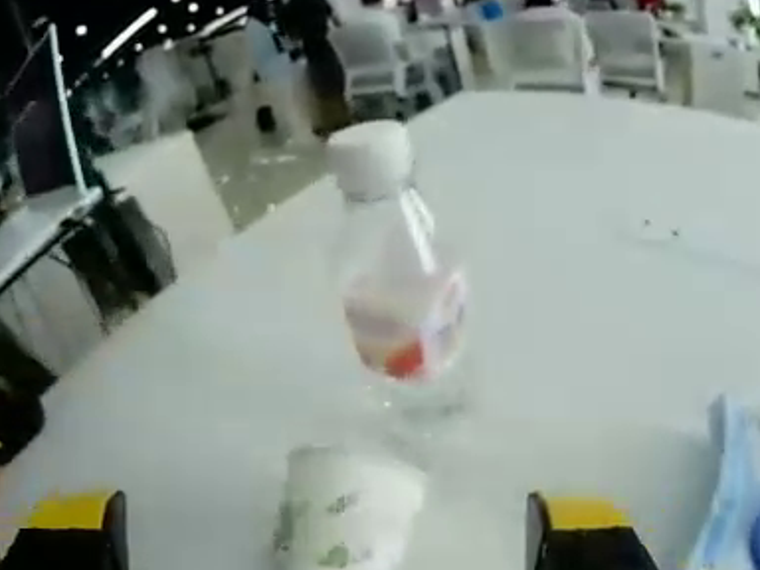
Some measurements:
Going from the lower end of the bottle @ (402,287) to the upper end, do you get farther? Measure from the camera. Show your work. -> Ends: upper (365,124); lower (429,452)
Axis, lower to upper (right, down, forward): [-0.20, -0.88, -0.44]
Result: nope
